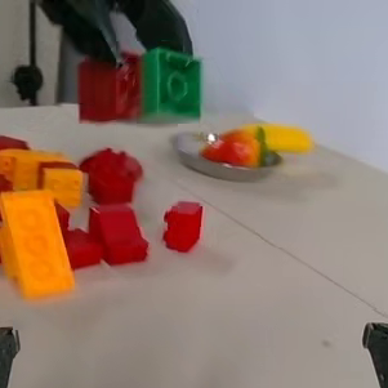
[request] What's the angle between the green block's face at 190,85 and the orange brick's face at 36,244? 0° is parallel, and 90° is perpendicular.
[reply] 20 degrees
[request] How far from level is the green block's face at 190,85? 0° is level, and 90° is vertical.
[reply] 68 degrees
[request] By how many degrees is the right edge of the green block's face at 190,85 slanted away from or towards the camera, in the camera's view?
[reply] 33 degrees away from the camera
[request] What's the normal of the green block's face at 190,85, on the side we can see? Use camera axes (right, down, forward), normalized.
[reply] x=0.54, y=-0.02, z=-0.84
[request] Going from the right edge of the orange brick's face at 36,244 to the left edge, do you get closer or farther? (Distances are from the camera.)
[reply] closer
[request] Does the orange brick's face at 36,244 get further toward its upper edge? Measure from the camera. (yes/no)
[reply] yes
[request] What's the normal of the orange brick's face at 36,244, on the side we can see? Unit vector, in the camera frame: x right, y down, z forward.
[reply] x=0.57, y=-0.35, z=-0.74
